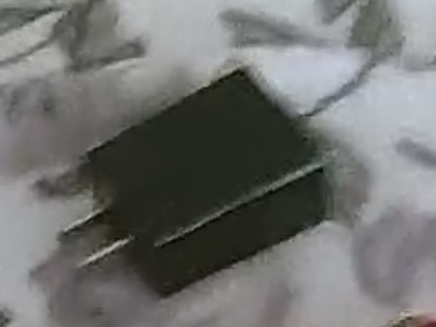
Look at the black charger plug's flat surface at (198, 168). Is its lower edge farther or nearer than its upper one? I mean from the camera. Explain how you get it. Normal (right, down, forward): (-0.07, -0.58, -0.81)
Result: Nearer
